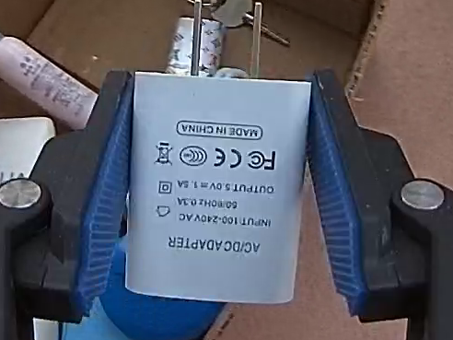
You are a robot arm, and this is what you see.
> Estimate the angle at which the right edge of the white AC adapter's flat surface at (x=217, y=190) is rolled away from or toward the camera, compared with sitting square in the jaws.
4° toward
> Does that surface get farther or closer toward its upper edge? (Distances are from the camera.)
closer
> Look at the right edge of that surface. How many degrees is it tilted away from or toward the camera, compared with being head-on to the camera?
4° toward
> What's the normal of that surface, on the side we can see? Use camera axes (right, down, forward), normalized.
(-0.05, 0.17, -0.98)
